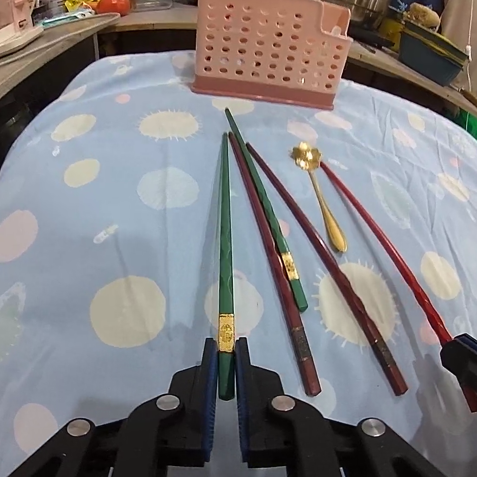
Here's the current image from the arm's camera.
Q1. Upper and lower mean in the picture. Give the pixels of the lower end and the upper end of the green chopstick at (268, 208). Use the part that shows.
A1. (304, 311) and (226, 108)

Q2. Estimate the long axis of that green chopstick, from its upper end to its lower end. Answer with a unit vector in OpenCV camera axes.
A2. [0.21, 0.78, -0.59]

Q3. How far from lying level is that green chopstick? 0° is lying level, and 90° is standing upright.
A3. 1 degree

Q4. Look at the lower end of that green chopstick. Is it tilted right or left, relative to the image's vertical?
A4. Right

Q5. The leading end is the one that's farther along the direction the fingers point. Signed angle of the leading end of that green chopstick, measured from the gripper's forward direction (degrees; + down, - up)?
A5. -43

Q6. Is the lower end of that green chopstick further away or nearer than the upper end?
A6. Nearer

